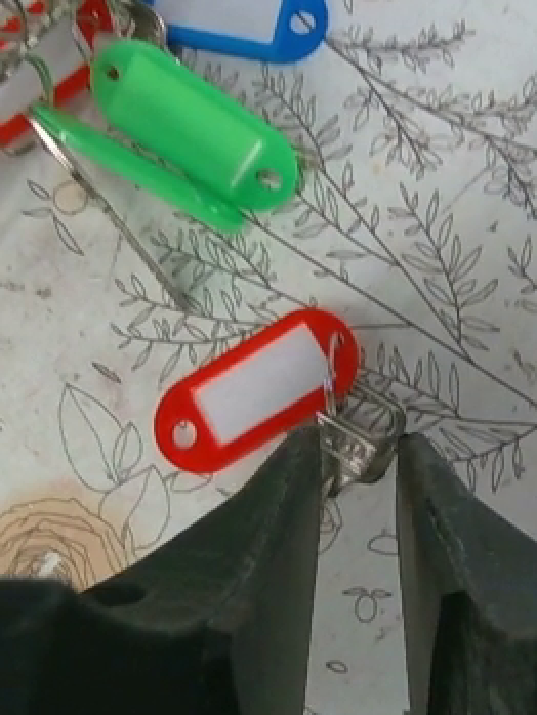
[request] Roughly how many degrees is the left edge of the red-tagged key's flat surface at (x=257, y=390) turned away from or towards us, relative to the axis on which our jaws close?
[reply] Away from us by 6°.
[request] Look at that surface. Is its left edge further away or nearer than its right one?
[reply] Further away.
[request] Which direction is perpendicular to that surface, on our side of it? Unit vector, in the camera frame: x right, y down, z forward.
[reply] (-0.23, -0.17, -0.96)
